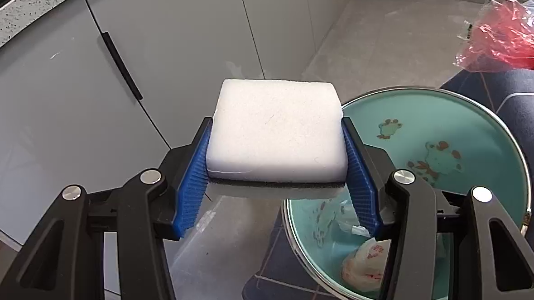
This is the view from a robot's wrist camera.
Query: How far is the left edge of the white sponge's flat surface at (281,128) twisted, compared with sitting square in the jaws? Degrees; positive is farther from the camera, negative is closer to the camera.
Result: -1
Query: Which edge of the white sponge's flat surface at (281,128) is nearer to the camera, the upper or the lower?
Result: lower
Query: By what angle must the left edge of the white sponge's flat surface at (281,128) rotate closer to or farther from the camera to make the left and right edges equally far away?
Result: turn it farther from the camera by 3°
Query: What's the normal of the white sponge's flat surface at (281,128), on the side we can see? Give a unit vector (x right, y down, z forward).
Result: (0.00, -0.60, -0.80)
